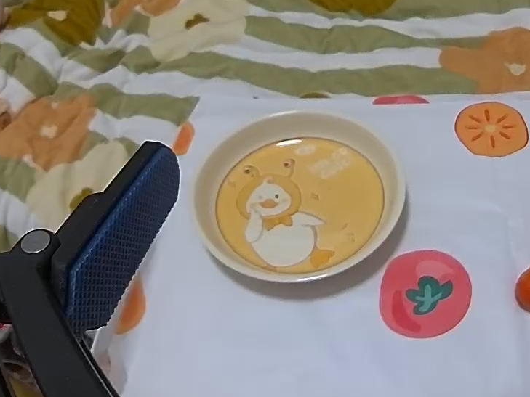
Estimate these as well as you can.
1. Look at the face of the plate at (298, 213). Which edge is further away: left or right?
Left.
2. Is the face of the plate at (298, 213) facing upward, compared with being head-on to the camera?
Yes.
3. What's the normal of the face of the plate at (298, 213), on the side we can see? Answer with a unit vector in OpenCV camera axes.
[-0.20, -0.56, -0.80]
